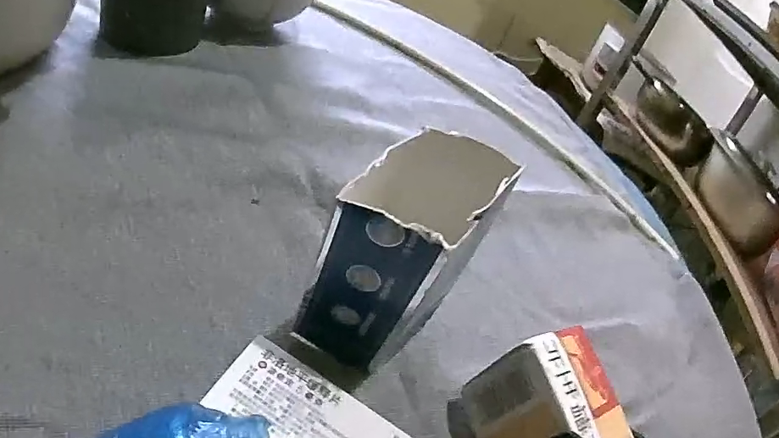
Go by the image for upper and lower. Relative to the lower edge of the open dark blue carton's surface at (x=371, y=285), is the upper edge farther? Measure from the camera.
no
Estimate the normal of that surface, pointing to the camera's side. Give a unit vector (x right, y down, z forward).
(-0.24, 0.60, -0.76)
